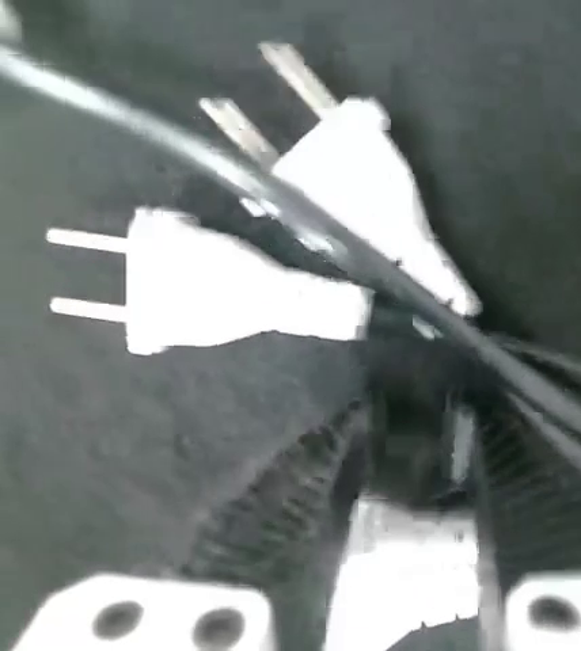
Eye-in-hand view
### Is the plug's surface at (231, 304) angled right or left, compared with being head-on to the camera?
left

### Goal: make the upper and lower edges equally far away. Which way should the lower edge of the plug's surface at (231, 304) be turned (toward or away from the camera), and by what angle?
turn it 26° toward the camera

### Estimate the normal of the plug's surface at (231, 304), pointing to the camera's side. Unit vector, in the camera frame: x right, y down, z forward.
[-0.14, 0.46, -0.88]

